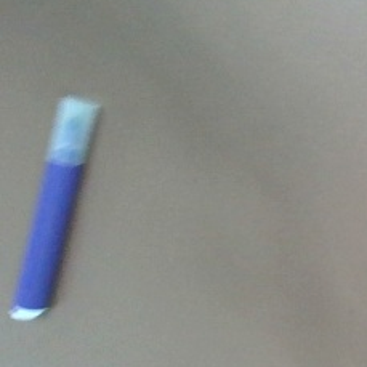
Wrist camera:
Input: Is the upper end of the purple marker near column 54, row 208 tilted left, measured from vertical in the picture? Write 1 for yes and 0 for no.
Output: 0
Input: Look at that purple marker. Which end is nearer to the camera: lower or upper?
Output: upper
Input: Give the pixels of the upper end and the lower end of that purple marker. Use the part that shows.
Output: column 81, row 99 and column 26, row 320
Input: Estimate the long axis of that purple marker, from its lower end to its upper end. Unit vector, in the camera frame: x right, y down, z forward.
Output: [0.25, -0.94, -0.22]
